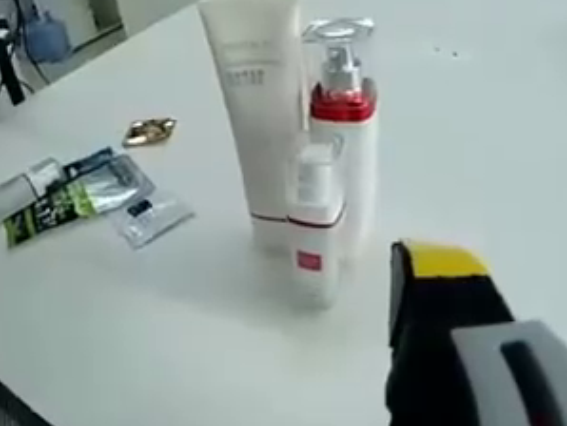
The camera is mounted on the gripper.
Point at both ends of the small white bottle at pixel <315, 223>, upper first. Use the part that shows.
<312, 139> and <315, 307>
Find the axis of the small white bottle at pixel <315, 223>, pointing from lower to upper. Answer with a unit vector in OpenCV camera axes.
[-0.08, -0.80, -0.59]
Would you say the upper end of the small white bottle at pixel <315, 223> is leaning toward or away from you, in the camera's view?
toward me
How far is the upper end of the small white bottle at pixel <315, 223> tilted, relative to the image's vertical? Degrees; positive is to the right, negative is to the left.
-1
